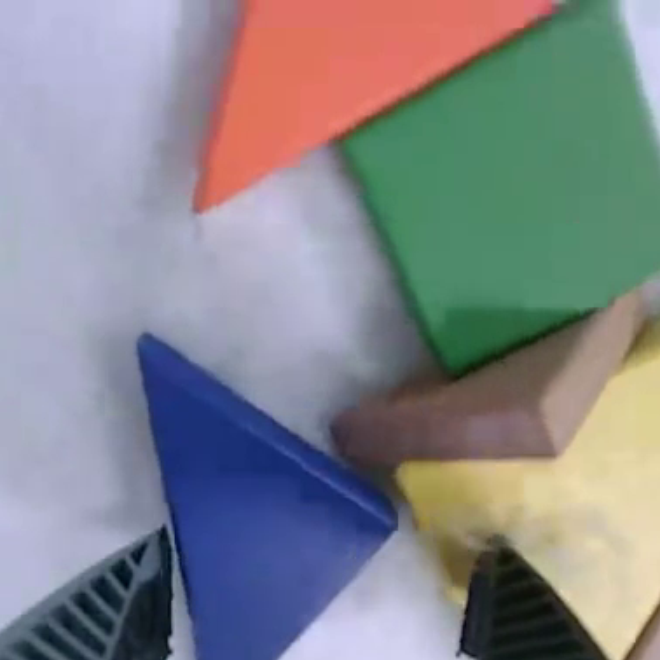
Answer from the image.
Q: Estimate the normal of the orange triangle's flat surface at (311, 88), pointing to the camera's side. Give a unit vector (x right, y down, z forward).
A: x=0.13, y=0.30, z=-0.95
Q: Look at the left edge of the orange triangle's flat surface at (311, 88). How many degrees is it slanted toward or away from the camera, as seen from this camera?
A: toward the camera by 6 degrees
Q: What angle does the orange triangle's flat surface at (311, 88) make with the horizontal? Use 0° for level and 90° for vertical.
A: 2 degrees
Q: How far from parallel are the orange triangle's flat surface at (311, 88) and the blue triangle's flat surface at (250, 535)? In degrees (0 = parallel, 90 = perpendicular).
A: 3 degrees
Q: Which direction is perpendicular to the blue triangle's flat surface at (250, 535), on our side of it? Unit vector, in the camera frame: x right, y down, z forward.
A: x=0.19, y=0.31, z=-0.93
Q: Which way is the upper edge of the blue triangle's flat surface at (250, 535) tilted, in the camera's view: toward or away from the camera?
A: toward the camera
